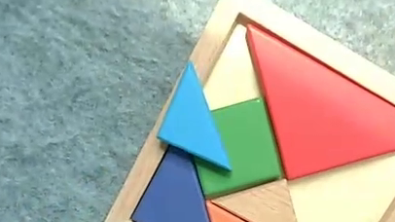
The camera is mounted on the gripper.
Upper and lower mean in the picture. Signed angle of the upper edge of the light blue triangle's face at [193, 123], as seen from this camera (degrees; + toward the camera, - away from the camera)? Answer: -2
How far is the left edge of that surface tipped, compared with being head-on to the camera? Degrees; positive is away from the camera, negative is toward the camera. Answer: 5
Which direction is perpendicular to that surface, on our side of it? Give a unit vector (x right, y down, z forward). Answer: (-0.08, -0.05, -1.00)
